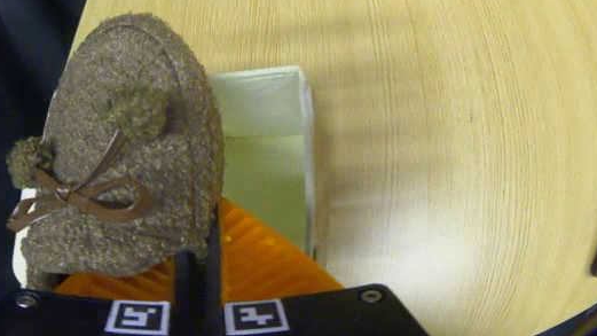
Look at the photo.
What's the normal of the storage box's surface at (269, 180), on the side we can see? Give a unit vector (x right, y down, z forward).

x=-0.14, y=-0.10, z=-0.99

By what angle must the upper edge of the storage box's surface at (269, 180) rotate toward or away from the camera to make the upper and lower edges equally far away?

turn it 4° toward the camera

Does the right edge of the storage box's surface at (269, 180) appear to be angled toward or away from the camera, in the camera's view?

toward the camera

